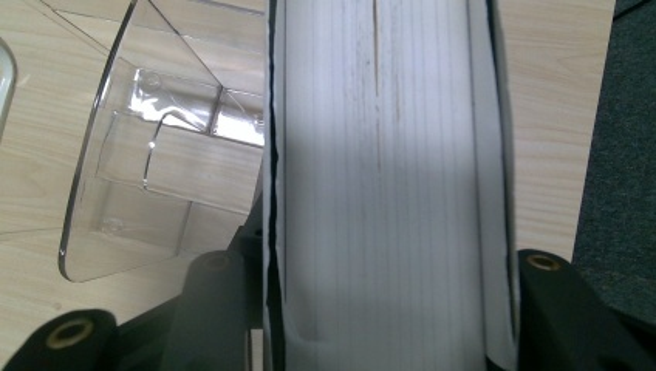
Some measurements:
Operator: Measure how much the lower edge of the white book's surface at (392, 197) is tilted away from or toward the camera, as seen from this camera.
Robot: 1° toward
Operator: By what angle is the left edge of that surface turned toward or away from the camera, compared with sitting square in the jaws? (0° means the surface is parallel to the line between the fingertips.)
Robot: 2° away
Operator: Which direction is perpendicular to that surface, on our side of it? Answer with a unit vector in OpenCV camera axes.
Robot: x=-0.03, y=-0.05, z=-1.00
